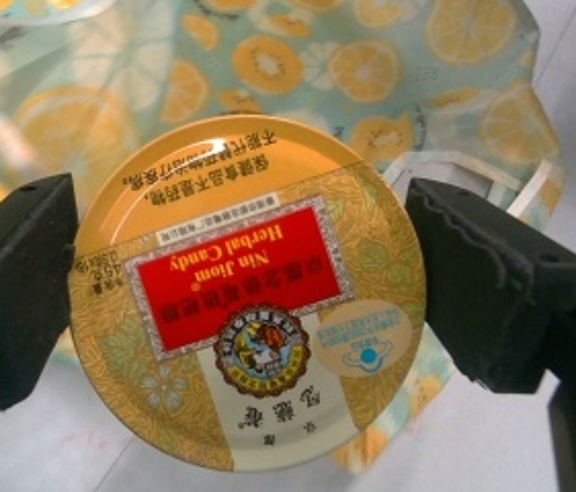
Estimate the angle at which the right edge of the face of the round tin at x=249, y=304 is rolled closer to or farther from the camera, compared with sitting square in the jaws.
1° closer to the camera
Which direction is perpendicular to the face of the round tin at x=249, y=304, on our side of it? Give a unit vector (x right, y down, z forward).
(0.16, 0.04, -0.99)
